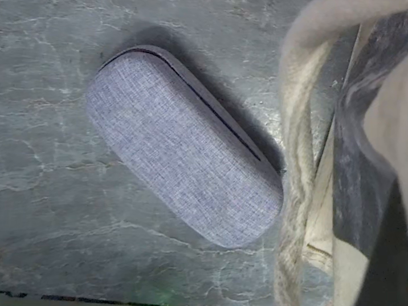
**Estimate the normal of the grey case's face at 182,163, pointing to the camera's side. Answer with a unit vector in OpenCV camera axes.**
x=-0.35, y=0.53, z=-0.77

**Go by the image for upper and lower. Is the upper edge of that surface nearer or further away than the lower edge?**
Nearer

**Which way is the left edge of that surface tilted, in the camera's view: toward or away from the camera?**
Away

